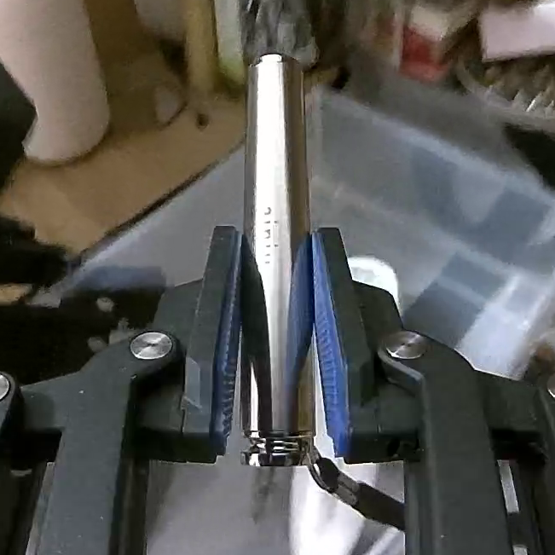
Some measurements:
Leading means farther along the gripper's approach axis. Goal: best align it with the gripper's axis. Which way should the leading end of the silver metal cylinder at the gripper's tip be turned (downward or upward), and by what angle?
Turn it down by 42°

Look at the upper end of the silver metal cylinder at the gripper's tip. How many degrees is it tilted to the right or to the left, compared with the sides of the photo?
Left by 1°

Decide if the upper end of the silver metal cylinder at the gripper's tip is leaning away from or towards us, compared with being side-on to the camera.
Away

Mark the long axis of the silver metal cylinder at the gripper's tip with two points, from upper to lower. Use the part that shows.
<273, 55> and <279, 465>

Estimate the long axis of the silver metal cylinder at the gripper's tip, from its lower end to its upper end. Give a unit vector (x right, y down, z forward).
(-0.01, -0.96, 0.28)

